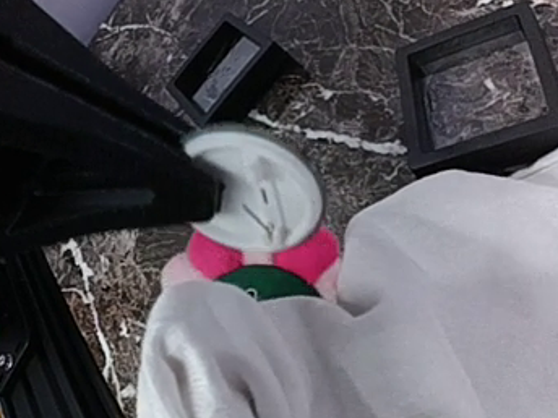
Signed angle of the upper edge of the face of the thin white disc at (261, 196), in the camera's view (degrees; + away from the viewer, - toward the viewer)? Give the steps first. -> Normal (right, down, forward): (-0.23, 0.57, -0.79)
Result: -35
